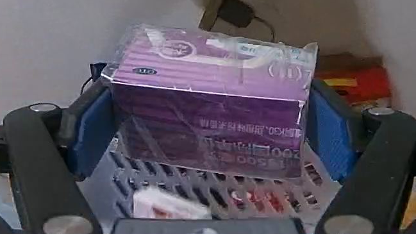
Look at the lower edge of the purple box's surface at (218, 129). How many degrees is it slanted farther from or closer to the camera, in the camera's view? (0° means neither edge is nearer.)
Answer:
Farther by 35 degrees.
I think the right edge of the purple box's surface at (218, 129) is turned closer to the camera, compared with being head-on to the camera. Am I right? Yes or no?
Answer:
Yes.
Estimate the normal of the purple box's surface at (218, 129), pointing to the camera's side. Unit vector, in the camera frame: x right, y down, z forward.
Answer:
(-0.15, 0.55, -0.82)
